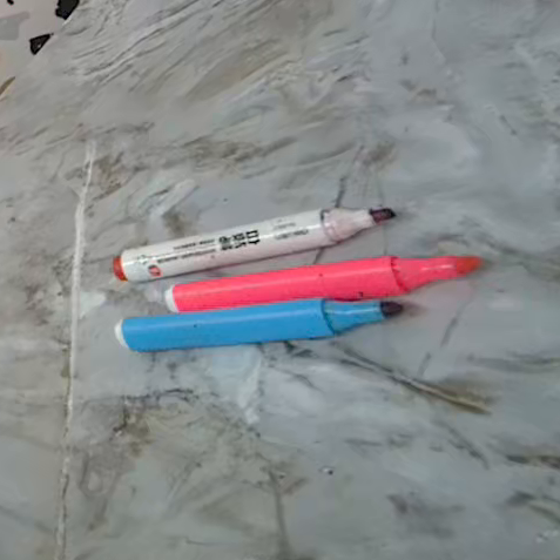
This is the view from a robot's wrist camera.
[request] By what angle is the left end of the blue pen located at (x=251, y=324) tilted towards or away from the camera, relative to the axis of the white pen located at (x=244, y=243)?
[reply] 0°.
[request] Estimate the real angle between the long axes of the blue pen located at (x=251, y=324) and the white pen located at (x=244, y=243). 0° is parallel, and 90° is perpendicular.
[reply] 1°.
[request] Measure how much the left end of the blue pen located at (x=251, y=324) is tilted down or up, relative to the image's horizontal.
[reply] 6° down.
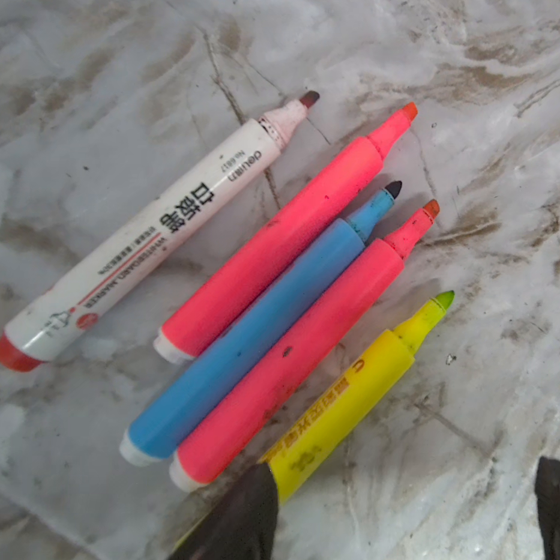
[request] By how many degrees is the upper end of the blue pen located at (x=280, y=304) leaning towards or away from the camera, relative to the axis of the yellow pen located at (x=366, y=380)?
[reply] 1° towards.
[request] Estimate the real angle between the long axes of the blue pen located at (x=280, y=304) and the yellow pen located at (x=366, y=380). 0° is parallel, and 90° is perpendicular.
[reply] 3°.
